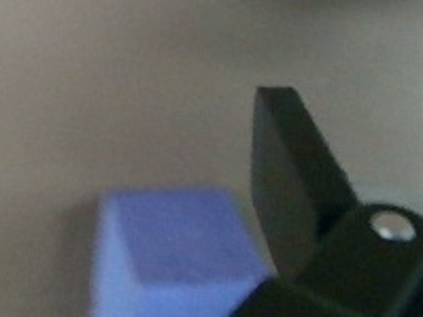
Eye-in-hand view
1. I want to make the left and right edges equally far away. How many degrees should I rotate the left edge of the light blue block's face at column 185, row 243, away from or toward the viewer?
turn it away from the viewer by 8 deg
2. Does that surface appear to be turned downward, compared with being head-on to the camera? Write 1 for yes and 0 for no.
0
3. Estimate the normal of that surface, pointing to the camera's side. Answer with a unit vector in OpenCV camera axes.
x=0.09, y=-0.84, z=-0.53
